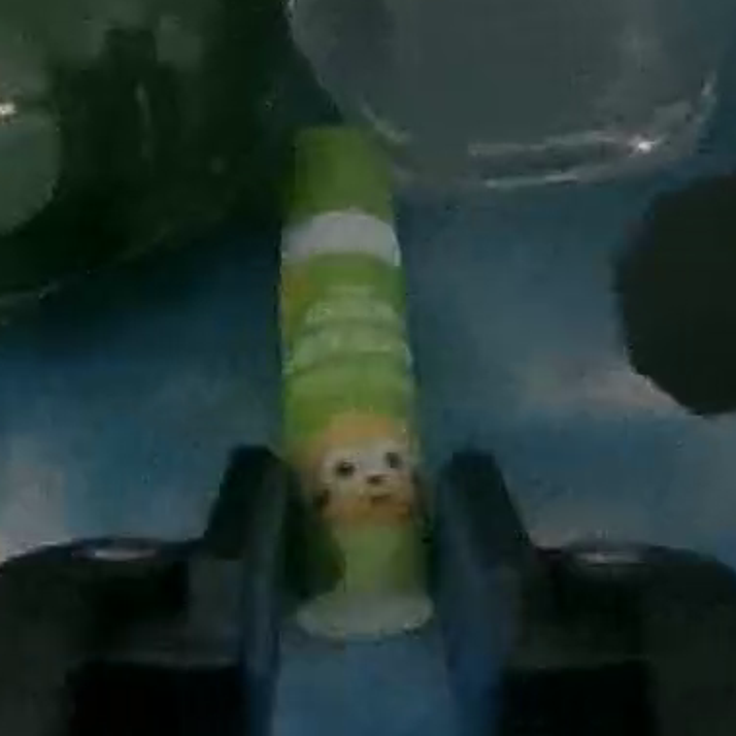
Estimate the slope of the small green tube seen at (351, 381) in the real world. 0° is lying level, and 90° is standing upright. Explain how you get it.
Ends: upper (331, 122); lower (371, 639)
Axis, lower to upper (right, down, forward): x=-0.07, y=-0.86, z=0.50
Up: x=-0.04, y=-0.51, z=-0.86
Result: 1°
